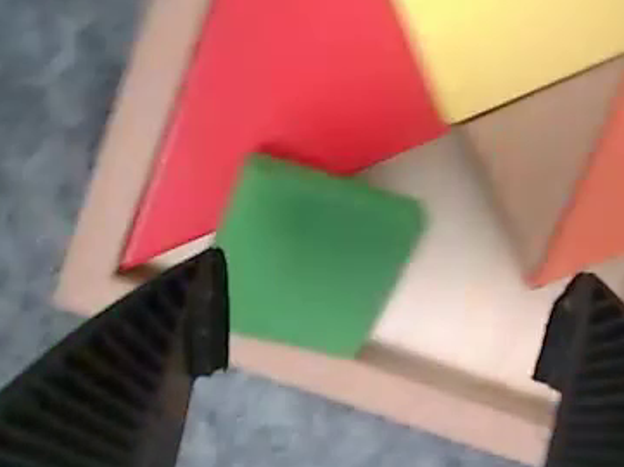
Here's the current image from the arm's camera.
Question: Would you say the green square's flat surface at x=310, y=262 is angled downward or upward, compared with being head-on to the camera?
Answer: Downward.

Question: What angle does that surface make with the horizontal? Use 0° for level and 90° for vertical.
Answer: 2°.

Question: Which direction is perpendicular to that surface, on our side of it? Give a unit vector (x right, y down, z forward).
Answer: (0.05, 0.41, -0.91)

